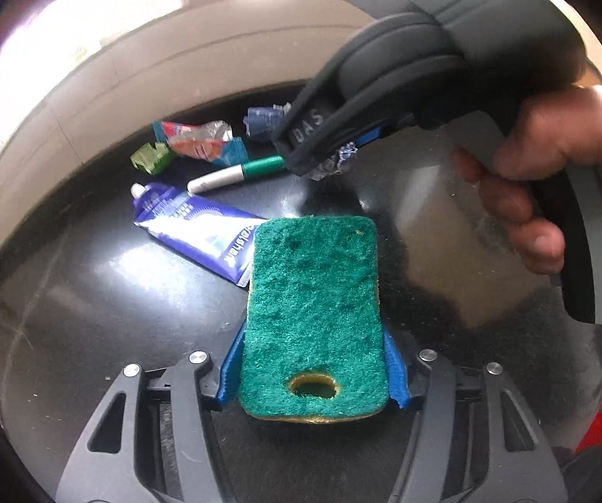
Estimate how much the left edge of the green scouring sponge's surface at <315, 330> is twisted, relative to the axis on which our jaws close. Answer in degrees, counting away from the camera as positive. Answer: 2
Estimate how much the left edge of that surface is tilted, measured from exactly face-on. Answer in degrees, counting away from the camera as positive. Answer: 0
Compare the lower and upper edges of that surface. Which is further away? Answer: The upper edge.
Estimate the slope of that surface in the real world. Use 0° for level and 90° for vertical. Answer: 1°.
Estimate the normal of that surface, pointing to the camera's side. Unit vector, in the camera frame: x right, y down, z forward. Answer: [-0.05, -0.50, -0.86]
